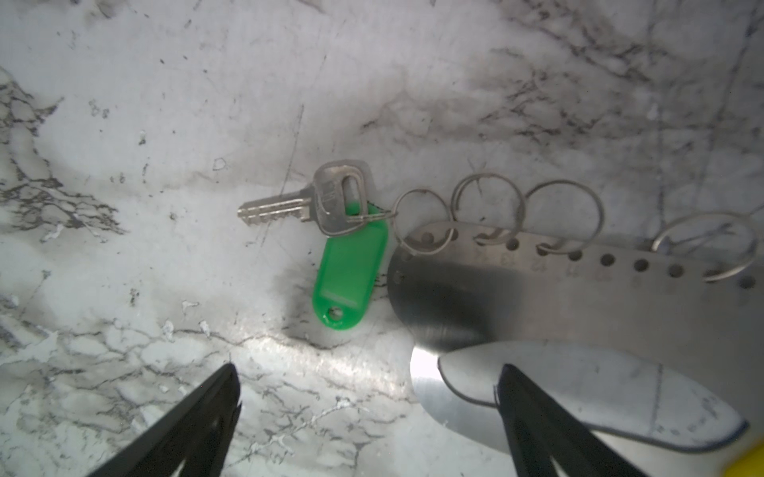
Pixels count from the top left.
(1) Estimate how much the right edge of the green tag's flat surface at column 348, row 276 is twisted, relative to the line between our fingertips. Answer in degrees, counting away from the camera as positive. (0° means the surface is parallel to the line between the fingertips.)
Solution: -10
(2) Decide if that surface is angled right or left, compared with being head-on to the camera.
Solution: Left
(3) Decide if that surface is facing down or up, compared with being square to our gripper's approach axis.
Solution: Up
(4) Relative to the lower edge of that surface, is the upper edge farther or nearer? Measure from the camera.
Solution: Nearer
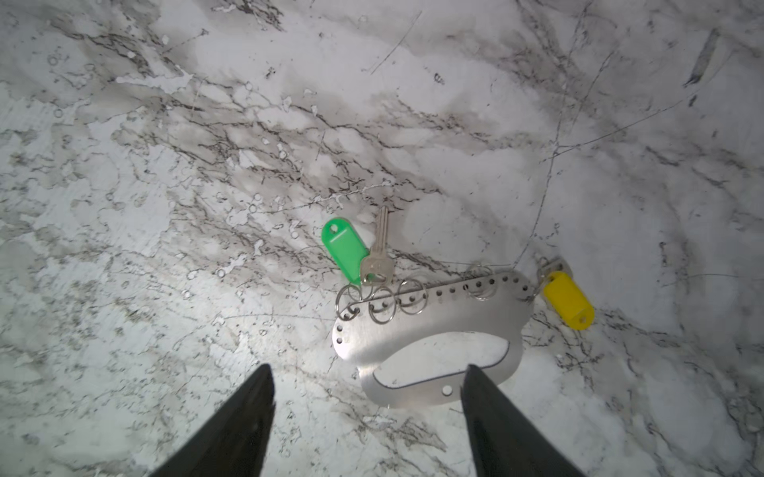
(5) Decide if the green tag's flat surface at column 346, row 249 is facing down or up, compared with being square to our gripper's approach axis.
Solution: Up
